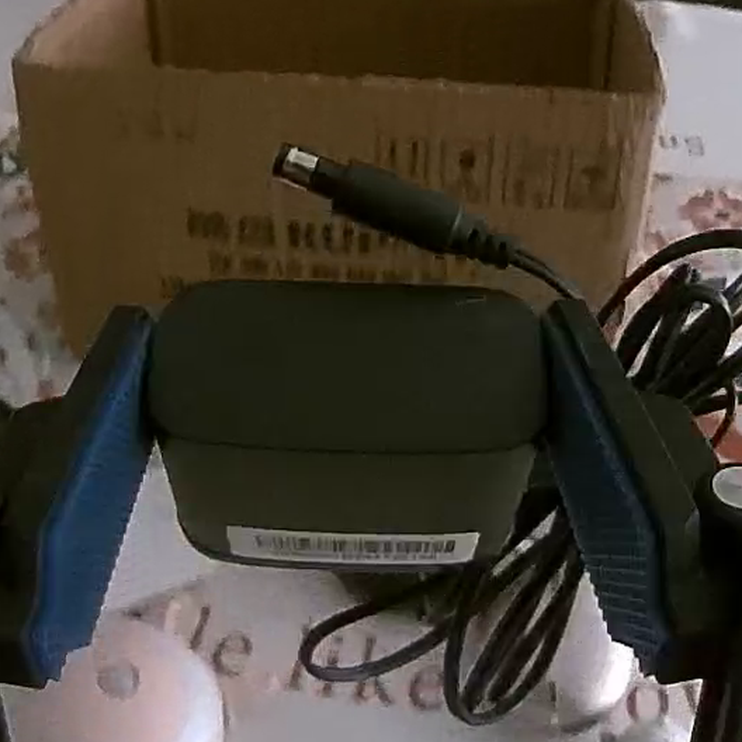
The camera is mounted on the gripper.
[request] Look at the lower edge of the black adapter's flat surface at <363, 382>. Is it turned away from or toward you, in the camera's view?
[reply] Toward me
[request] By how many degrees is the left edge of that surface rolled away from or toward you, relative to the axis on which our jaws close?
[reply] Toward me by 1°
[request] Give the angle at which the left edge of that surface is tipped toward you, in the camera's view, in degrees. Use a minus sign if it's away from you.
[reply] 2
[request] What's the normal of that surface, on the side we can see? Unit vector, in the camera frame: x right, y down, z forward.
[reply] (0.04, -0.43, -0.90)
